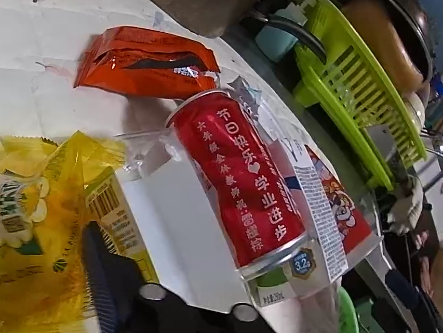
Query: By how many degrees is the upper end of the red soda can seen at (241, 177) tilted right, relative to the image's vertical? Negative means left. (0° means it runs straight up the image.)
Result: -25
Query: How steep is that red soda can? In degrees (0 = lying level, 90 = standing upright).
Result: 1 deg
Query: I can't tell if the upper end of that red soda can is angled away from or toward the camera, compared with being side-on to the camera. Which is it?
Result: away
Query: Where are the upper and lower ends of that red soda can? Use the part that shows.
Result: (195, 93) and (277, 266)
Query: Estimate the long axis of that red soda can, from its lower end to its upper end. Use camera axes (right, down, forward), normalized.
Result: (-0.45, -0.86, 0.24)
